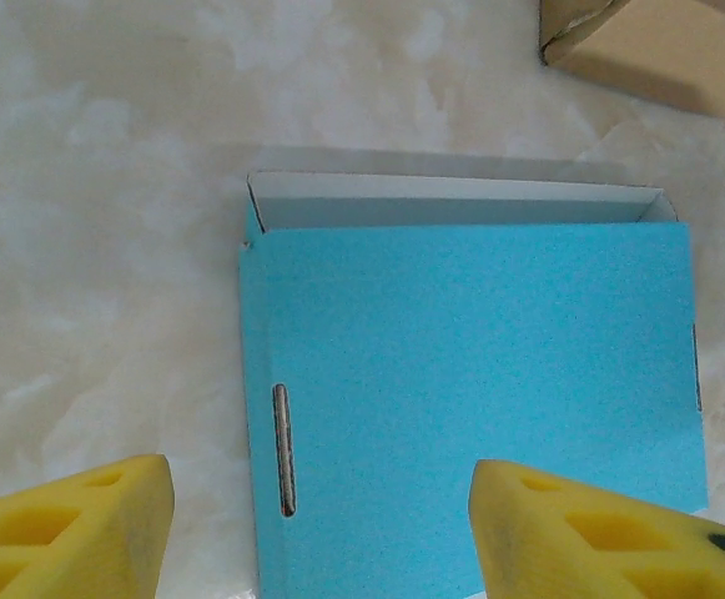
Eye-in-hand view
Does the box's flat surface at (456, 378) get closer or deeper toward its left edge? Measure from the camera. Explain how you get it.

Normal (right, down, forward): [0.45, -0.02, -0.89]
Result: closer

